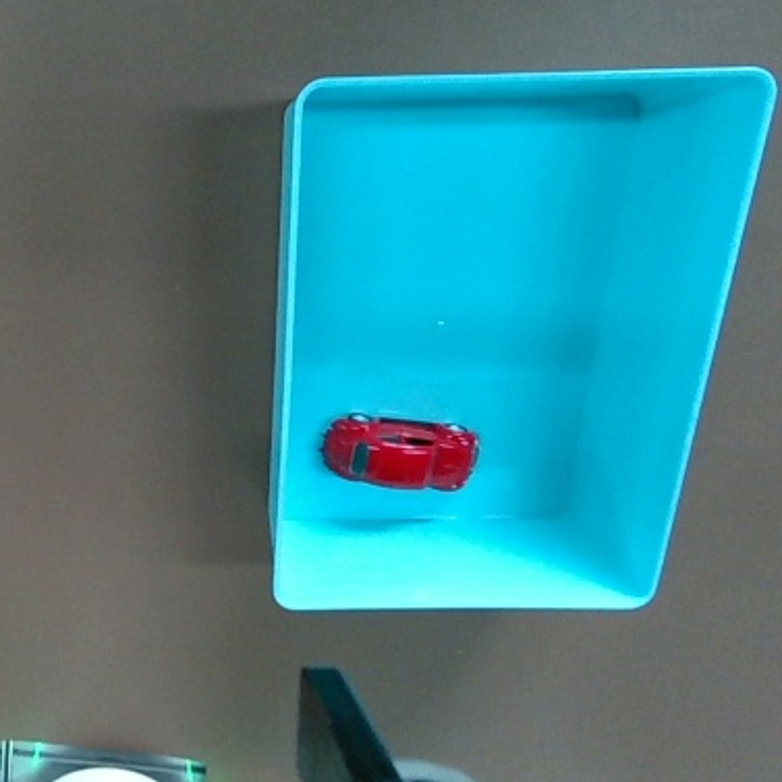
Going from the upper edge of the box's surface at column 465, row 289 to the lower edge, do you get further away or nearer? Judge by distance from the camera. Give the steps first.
Normal (right, down, forward): (0.24, 0.32, -0.92)
Result: Further away
